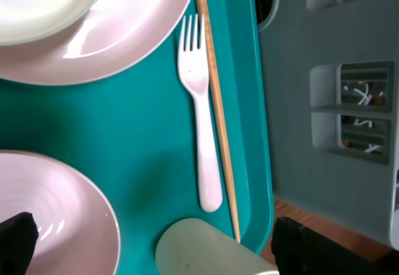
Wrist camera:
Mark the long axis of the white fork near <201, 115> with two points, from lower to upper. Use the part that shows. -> <213, 211> and <187, 16>
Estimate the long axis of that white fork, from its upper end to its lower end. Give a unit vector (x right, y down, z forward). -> x=0.13, y=0.95, z=0.28
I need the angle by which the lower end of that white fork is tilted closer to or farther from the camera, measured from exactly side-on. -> farther from the camera by 13 degrees
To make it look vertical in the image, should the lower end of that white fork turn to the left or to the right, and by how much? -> turn it to the left by 8 degrees
